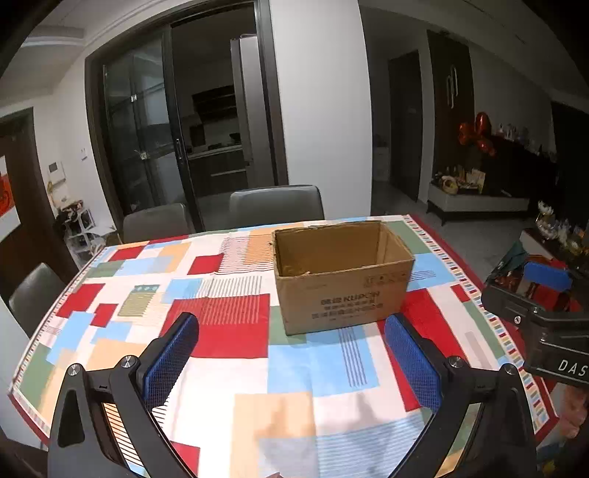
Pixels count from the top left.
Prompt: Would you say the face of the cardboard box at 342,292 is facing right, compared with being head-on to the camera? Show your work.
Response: Normal (right, down, forward): x=0.09, y=0.52, z=-0.85
Result: yep

